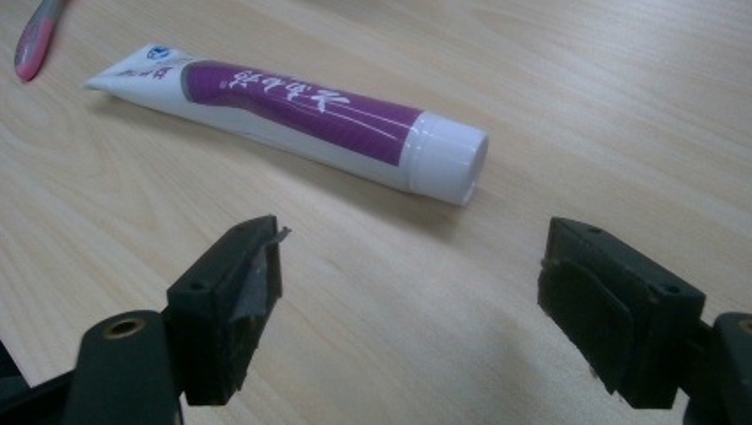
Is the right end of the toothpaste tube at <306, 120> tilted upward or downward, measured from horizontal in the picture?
downward
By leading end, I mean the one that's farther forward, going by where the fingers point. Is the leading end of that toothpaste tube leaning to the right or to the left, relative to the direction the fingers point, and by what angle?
63° to the left
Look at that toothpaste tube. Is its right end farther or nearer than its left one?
nearer
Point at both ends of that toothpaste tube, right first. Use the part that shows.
<479, 173> and <88, 53>
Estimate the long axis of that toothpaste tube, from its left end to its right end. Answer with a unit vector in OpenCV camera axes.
[0.87, 0.34, -0.36]
